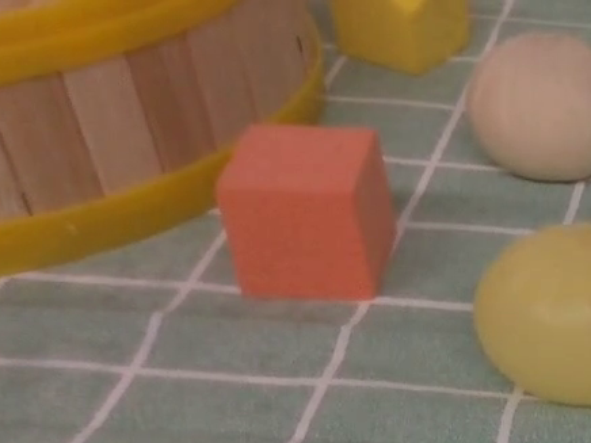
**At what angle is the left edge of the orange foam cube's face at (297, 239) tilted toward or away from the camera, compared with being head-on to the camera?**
away from the camera by 14°

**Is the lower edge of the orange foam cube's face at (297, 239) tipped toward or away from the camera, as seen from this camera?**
away from the camera

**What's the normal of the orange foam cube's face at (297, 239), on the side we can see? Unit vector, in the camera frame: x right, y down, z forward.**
[-0.21, 0.53, -0.82]

